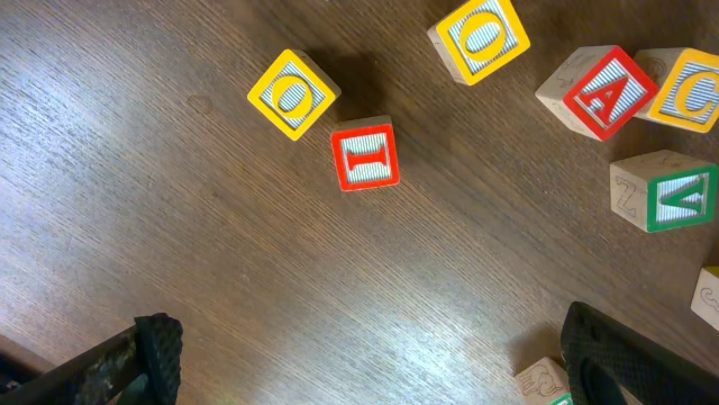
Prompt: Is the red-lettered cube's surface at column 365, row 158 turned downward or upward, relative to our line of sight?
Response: downward

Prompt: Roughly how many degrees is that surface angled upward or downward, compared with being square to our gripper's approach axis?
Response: upward by 5°

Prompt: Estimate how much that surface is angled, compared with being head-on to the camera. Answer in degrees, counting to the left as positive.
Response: 2

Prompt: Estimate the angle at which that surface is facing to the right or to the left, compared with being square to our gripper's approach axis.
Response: to the left by 3°

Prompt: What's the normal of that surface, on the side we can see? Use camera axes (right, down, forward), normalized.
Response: [-0.05, 0.36, -0.93]

